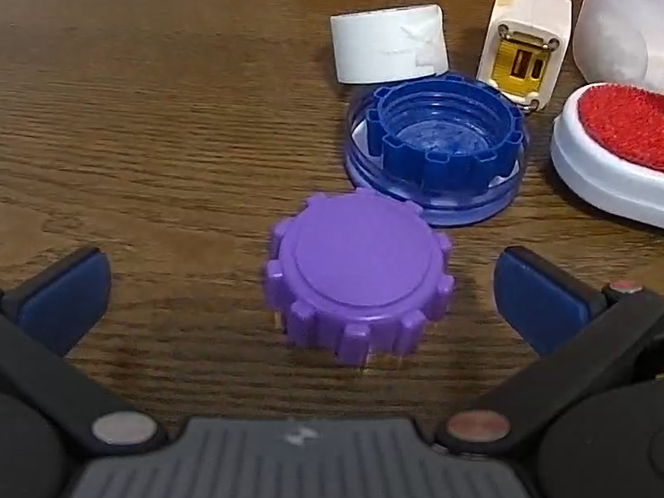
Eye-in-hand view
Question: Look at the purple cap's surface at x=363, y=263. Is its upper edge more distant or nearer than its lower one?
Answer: more distant

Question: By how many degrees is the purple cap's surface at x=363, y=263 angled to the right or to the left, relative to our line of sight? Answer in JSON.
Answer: {"direction": "right", "degrees": 7}

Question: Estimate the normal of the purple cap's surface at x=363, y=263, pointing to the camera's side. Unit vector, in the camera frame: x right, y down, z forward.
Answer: x=0.06, y=-0.59, z=-0.80

